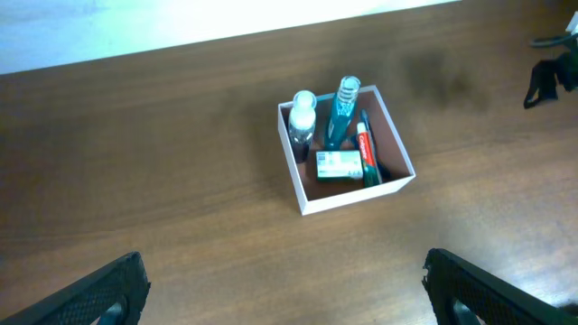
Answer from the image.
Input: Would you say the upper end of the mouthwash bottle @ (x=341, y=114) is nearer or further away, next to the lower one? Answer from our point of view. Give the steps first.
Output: Ends: upper (x=353, y=76); lower (x=330, y=151)
Axis, lower to upper (right, down, forward): (0.05, -0.52, -0.85)
Result: nearer
